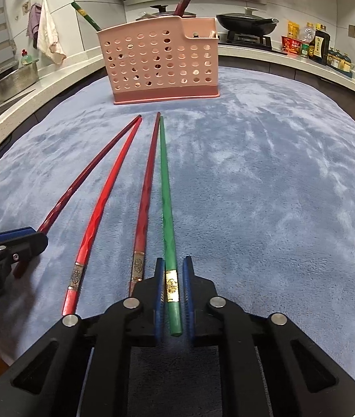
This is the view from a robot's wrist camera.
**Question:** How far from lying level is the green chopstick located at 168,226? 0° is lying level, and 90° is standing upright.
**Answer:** 2 degrees

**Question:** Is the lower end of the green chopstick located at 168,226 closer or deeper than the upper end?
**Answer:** Closer

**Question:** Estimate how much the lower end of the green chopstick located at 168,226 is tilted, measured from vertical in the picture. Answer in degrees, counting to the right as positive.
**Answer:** 4

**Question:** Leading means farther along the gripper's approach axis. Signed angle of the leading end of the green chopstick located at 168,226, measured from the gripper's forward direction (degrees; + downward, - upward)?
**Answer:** -38

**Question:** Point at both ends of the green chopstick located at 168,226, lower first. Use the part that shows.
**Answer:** 176,336 and 161,116

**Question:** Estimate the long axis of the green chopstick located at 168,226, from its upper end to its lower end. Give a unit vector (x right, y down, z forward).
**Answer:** x=0.08, y=0.77, z=-0.64

